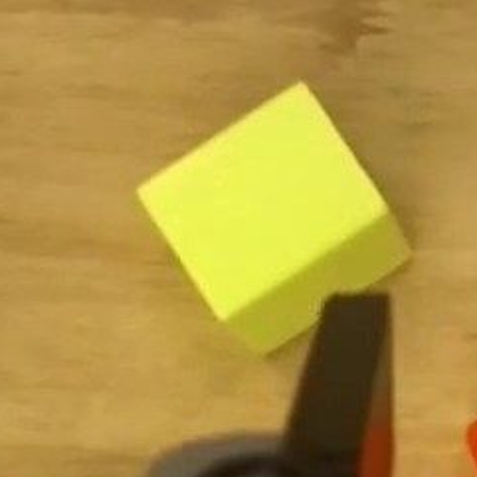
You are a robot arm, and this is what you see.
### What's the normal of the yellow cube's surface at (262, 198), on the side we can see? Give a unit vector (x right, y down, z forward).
[-0.18, -0.16, -0.97]

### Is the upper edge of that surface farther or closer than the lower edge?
farther

